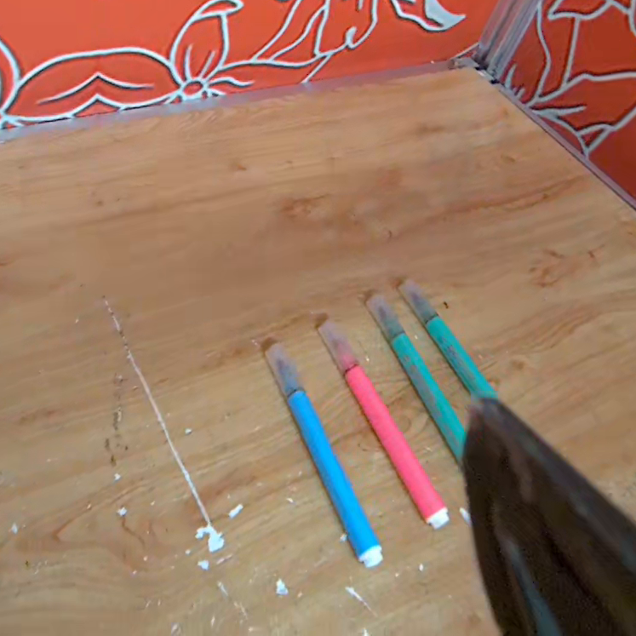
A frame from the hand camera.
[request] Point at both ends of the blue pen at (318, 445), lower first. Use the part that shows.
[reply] (375, 565) and (271, 343)
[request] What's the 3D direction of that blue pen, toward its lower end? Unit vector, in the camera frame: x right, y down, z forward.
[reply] (0.45, 0.79, -0.41)
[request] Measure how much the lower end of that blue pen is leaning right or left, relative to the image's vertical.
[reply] Right by 25°
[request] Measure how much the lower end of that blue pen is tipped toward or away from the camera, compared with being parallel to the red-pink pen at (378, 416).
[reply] Toward the camera by 1°
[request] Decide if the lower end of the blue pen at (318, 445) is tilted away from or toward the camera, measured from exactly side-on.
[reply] Toward the camera
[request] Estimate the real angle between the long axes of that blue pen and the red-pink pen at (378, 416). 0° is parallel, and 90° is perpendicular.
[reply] 2°
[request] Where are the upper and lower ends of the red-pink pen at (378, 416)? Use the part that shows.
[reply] (324, 323) and (442, 526)
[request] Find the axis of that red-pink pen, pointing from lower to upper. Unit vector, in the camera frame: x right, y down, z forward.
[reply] (-0.47, -0.79, 0.39)
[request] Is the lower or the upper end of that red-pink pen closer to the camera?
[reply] The lower end
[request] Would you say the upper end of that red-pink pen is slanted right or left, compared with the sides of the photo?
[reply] Left
